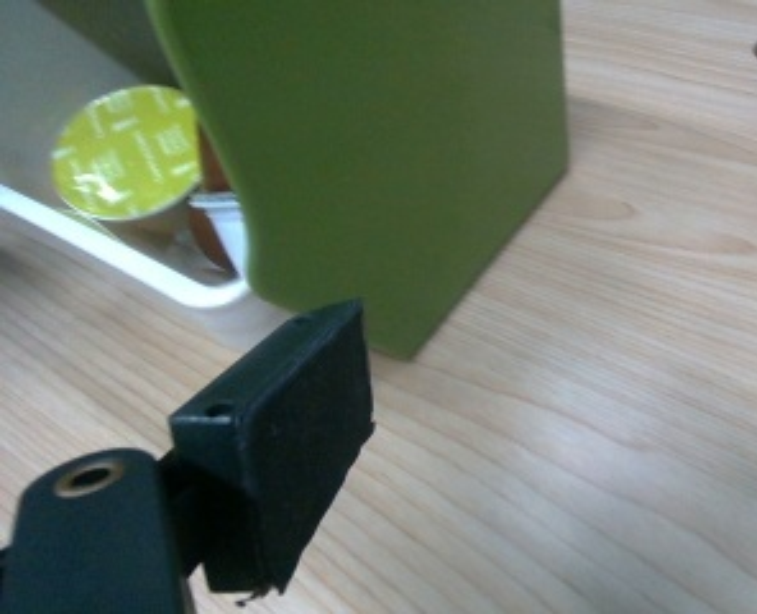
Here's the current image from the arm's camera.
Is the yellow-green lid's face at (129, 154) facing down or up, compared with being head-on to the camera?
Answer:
up
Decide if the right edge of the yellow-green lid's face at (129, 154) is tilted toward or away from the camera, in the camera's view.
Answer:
toward
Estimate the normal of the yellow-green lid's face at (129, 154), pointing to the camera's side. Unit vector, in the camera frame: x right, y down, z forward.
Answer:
x=-0.22, y=-0.30, z=-0.93
